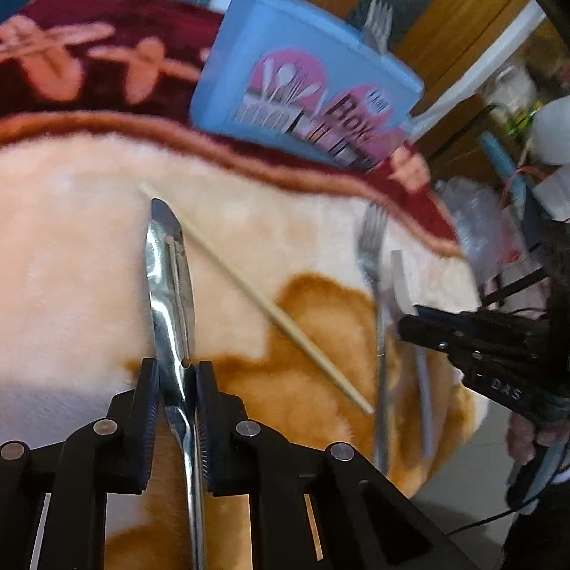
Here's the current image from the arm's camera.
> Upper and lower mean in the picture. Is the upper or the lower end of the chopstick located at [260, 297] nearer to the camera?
Upper.
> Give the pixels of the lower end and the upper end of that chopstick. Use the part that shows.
[370, 416] and [141, 183]
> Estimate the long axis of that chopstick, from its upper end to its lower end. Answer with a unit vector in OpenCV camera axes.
x=0.69, y=0.70, z=0.18
